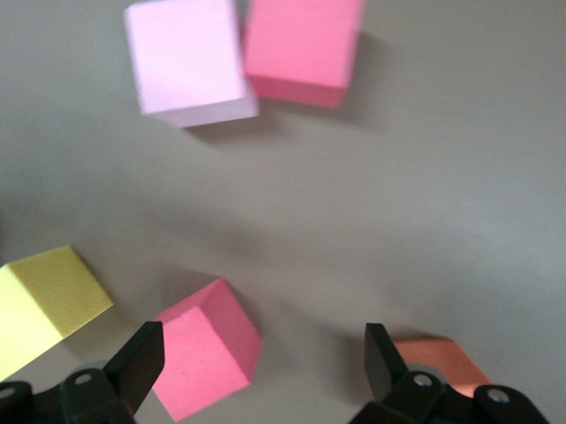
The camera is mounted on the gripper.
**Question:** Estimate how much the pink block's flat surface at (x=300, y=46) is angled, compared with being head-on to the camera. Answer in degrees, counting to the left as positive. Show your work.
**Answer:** Normal (right, down, forward): x=-0.09, y=0.13, z=-0.99
Result: 2

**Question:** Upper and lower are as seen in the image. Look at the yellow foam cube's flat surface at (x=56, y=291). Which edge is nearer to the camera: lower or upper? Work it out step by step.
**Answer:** Normal (right, down, forward): x=0.83, y=-0.55, z=-0.12
Result: Lower

